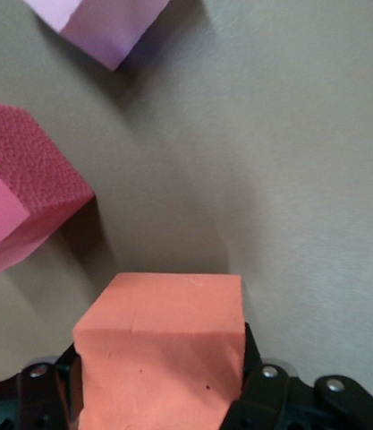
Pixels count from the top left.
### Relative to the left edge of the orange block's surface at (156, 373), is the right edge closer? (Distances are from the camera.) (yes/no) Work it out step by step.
Normal (right, down, forward): x=-0.07, y=0.12, z=-0.99
Result: yes

